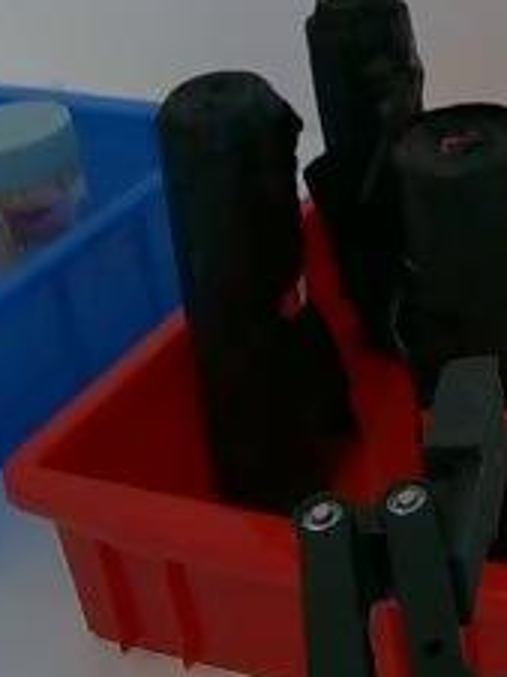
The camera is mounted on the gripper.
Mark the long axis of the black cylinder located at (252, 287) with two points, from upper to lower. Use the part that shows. (219, 72) and (287, 513)
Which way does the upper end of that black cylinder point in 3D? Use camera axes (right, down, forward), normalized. (-0.16, -0.80, -0.58)
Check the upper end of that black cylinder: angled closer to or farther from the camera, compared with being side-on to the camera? Closer.
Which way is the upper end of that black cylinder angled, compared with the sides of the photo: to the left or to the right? Left.
